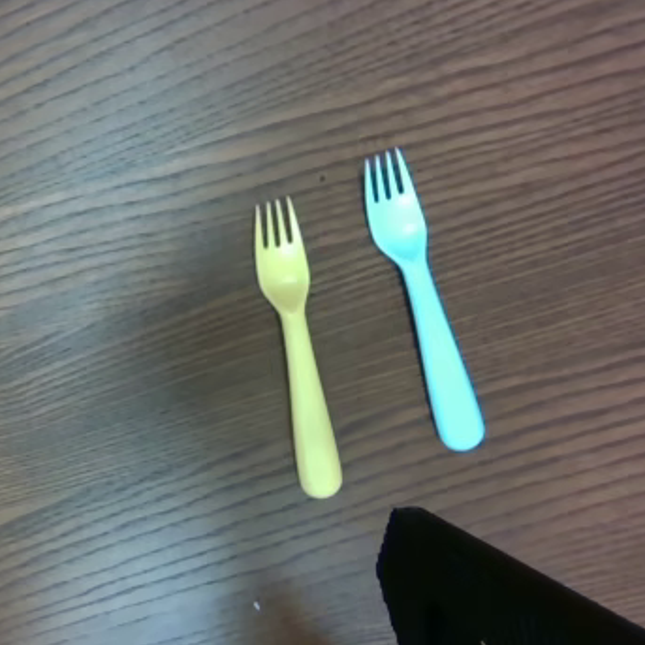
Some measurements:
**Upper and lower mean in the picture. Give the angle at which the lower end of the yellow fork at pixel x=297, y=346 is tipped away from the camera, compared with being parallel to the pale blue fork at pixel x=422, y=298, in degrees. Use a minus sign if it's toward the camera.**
-2

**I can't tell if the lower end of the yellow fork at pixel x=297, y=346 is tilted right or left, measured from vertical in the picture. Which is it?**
Right.

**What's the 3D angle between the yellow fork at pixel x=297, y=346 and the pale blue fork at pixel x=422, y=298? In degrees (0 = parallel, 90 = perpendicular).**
8 degrees.

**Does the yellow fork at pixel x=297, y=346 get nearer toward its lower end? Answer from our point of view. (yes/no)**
No.

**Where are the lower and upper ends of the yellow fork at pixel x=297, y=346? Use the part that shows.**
x=324, y=497 and x=270, y=201

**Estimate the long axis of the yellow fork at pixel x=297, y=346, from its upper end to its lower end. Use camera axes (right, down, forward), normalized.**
x=0.16, y=0.97, z=0.18

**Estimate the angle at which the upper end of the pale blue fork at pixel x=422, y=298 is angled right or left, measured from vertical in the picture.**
Left by 18 degrees.

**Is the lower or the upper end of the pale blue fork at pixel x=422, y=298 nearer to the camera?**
Upper.

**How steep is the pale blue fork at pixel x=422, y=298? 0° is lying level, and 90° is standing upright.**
1 degree.

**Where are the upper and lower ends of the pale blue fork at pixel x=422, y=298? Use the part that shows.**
x=376, y=155 and x=470, y=449

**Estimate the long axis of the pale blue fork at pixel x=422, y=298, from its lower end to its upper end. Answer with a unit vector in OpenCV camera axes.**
x=-0.29, y=-0.93, z=-0.22

